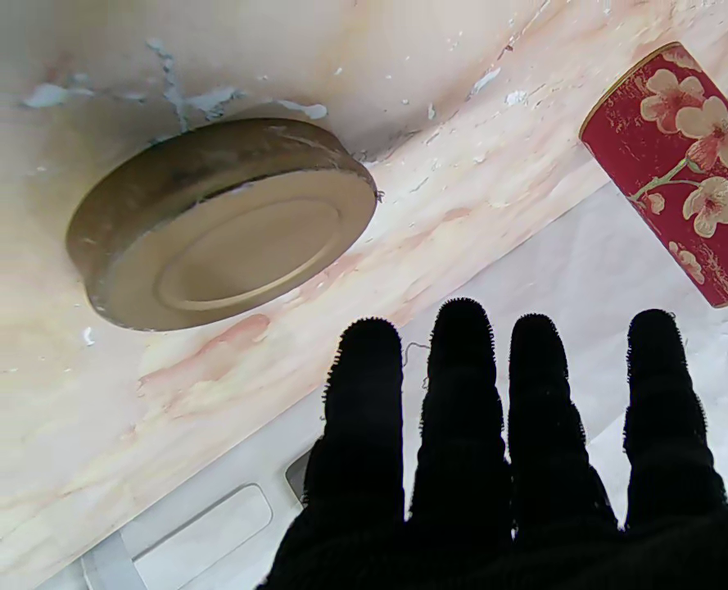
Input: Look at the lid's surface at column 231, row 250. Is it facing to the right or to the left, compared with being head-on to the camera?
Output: right
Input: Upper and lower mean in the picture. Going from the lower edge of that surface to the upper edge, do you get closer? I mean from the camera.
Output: yes
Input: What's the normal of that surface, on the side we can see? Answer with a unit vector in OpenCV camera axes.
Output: [0.54, 0.79, -0.28]
